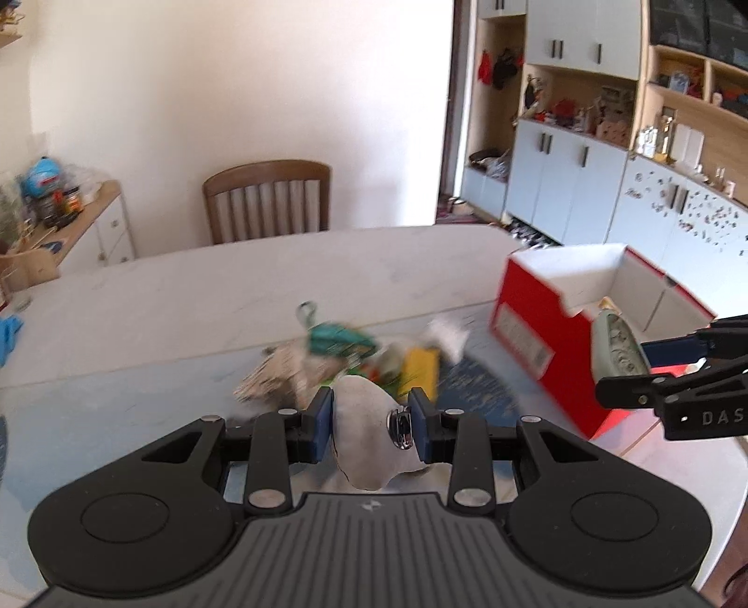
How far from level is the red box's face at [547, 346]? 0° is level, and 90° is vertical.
90°
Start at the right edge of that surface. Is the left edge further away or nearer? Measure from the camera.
further away
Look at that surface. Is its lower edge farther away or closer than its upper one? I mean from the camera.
farther away
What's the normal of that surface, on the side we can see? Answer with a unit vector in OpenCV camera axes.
[-0.94, 0.15, -0.32]
